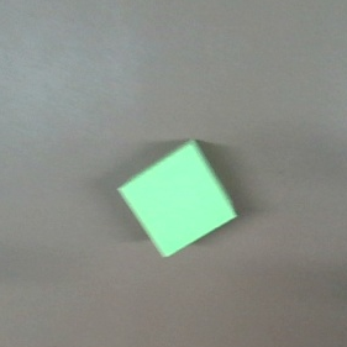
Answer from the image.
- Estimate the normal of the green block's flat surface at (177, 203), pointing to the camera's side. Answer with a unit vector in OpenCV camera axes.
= x=-0.06, y=0.10, z=-0.99
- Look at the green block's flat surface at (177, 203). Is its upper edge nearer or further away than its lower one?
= nearer
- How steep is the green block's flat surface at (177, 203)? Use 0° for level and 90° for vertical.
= 1 deg
